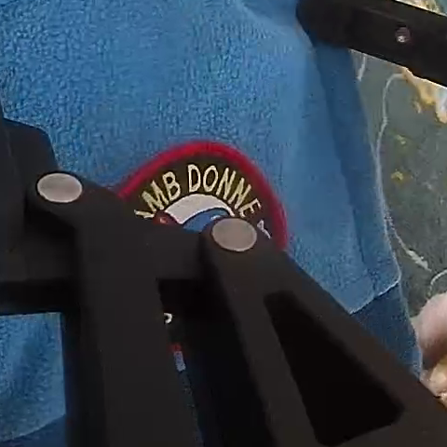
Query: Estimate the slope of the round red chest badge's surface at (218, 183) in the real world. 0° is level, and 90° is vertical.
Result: 7°
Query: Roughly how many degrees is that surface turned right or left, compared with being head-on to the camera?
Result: right by 35°
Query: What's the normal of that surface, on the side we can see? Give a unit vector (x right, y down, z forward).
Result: x=0.58, y=0.05, z=-0.81
